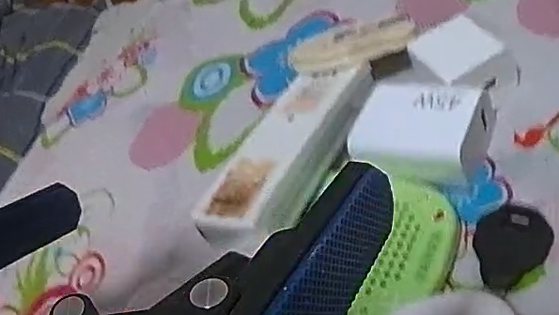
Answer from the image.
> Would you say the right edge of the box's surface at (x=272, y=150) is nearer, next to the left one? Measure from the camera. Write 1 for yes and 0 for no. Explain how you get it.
Normal (right, down, forward): x=-0.44, y=-0.75, z=-0.49
Result: 1
